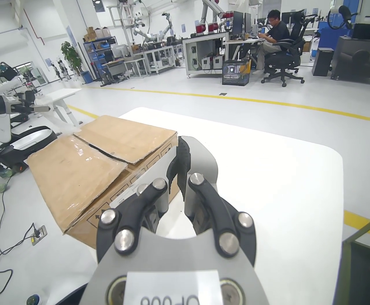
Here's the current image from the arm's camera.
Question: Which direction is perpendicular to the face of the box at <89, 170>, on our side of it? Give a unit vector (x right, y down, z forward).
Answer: (-0.13, -0.73, -0.67)

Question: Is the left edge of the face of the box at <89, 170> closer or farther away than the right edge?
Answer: farther away

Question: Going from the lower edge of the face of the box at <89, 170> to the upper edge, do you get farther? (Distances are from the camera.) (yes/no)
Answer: yes

